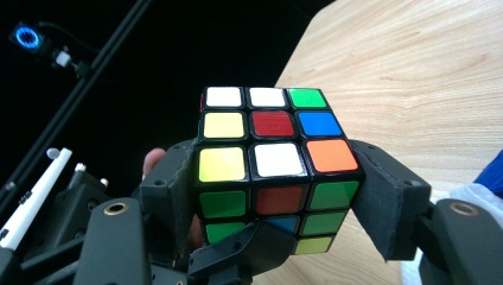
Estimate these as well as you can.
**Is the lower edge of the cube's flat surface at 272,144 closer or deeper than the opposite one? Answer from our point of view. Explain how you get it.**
Normal (right, down, forward): [0.07, -0.69, -0.72]
Result: Closer

